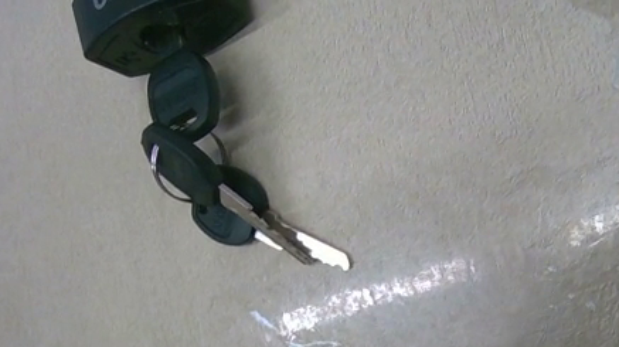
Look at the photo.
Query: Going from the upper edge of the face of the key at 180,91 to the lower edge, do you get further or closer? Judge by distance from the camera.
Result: closer
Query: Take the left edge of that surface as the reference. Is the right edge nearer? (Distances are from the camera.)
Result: yes
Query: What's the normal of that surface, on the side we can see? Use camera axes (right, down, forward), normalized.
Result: (-0.55, -0.19, -0.81)
